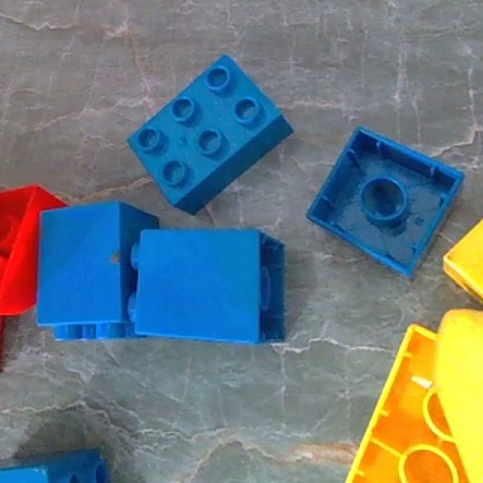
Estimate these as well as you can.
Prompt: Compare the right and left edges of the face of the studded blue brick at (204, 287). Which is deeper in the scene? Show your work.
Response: Normal (right, down, forward): [-0.29, -0.13, -0.95]
Result: the left edge

